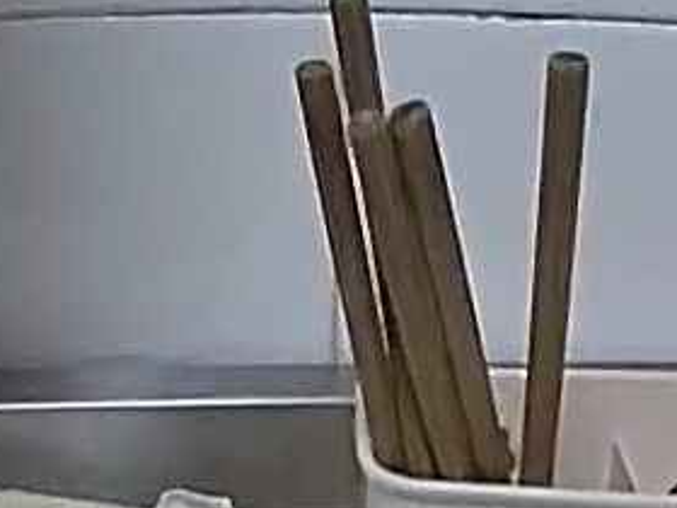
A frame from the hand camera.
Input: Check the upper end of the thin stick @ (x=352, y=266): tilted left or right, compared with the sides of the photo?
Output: Left
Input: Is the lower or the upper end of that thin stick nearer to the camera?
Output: The upper end
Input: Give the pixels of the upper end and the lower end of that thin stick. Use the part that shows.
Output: (x=310, y=58) and (x=394, y=475)
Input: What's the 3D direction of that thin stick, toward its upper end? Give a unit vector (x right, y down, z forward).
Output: x=-0.16, y=-0.78, z=-0.60
